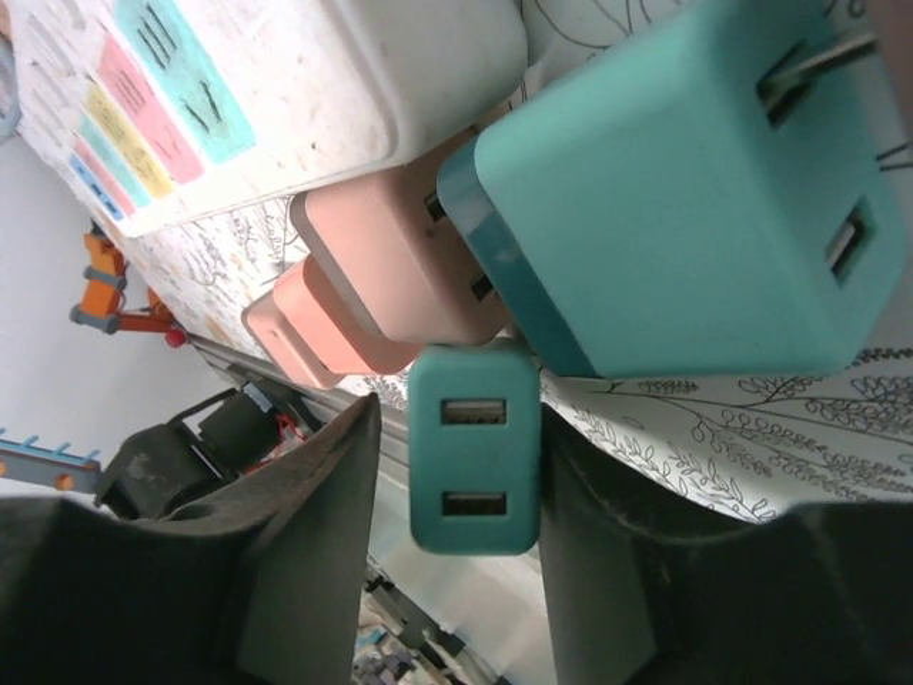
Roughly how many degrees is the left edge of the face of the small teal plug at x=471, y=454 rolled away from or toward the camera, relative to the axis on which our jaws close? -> Away by 4°.
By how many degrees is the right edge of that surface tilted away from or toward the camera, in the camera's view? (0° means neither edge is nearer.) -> Toward by 4°.
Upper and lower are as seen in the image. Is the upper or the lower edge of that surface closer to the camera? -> Upper.
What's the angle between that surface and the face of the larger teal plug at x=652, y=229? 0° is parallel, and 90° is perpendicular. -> 51°.
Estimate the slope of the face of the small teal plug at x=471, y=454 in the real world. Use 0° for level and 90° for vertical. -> 52°.
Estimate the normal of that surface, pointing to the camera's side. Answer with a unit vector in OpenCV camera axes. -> [-0.09, 0.16, -0.98]
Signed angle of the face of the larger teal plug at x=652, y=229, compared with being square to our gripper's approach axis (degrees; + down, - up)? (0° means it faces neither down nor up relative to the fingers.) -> 1
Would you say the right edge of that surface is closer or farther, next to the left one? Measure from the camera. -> Closer.
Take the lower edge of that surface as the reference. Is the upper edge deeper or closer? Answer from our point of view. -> Closer.
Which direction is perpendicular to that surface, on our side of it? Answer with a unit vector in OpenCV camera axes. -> [-0.63, 0.60, -0.49]
